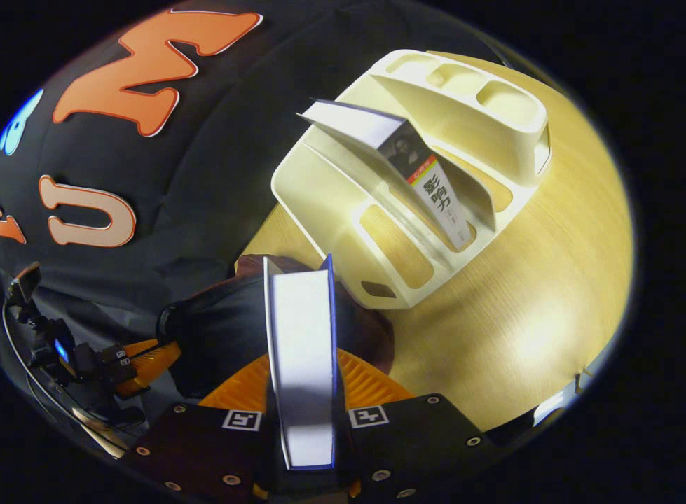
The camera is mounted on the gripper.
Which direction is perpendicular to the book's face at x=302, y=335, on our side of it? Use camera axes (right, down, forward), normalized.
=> [0.04, -0.21, -0.98]
